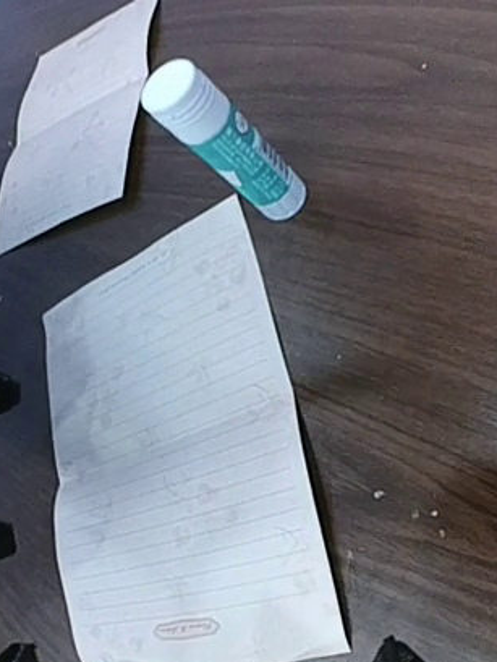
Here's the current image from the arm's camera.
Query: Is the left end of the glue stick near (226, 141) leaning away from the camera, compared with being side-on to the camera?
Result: No
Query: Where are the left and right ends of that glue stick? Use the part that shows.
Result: (153, 73) and (296, 213)
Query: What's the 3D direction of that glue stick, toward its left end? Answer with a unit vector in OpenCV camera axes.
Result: [-0.51, -0.31, -0.81]
